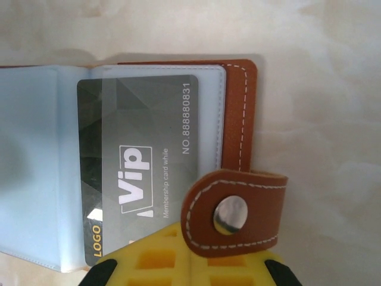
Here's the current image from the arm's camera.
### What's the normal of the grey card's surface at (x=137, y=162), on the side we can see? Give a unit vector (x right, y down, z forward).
(-0.26, 0.10, -0.96)

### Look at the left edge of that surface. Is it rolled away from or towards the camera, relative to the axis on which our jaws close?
away

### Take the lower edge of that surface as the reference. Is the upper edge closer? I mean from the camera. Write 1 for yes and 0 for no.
1

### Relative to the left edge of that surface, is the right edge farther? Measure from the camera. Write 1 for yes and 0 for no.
0

